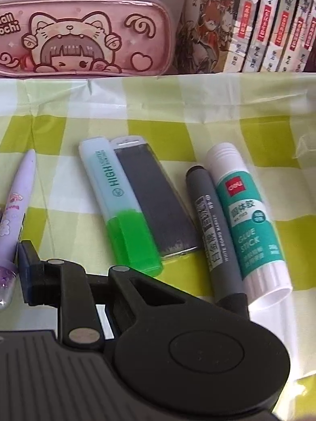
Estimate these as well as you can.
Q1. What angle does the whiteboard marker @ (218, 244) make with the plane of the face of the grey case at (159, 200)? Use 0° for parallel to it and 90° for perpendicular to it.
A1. 0°

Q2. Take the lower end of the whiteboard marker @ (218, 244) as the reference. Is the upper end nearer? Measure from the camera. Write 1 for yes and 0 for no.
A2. 0

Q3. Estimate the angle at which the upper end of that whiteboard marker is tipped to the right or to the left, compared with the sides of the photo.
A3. 14° left

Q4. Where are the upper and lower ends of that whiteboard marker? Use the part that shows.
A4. (193, 166) and (233, 323)

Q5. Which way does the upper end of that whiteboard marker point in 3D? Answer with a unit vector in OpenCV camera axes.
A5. (-0.18, -0.78, 0.60)

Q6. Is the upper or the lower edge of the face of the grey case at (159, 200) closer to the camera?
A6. Lower

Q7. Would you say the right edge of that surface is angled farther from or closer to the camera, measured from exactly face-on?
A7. Farther

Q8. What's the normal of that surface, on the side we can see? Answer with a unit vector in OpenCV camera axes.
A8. (0.23, -0.63, -0.74)

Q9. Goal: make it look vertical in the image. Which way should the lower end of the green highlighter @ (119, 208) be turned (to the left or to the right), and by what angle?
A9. Turn it 21° left

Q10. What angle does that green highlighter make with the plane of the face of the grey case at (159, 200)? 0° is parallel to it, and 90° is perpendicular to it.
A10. 1°

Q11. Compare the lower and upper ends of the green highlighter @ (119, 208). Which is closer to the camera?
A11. Lower

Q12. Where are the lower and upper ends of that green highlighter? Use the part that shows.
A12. (145, 281) and (89, 137)

